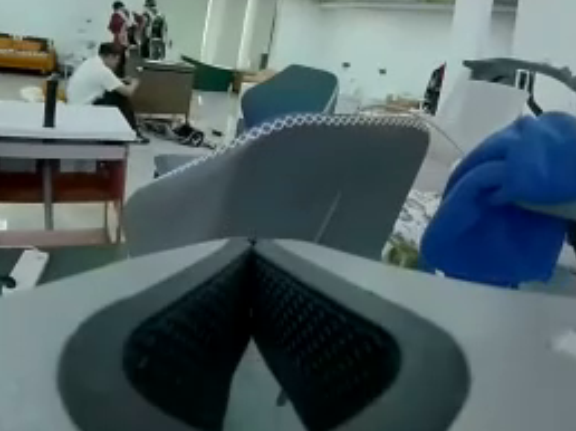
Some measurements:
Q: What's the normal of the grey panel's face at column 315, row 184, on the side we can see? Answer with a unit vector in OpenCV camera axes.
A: [0.48, 0.63, -0.61]
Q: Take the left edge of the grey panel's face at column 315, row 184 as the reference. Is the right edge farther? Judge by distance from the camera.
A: yep
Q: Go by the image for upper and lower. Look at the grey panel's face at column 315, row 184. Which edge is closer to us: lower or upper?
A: upper
